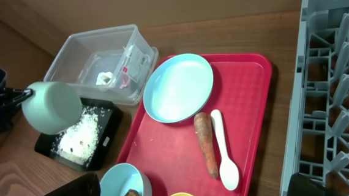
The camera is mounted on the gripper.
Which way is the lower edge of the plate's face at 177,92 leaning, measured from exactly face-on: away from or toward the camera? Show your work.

Normal (right, down, forward): x=-0.49, y=-0.44, z=-0.75
Result: toward the camera

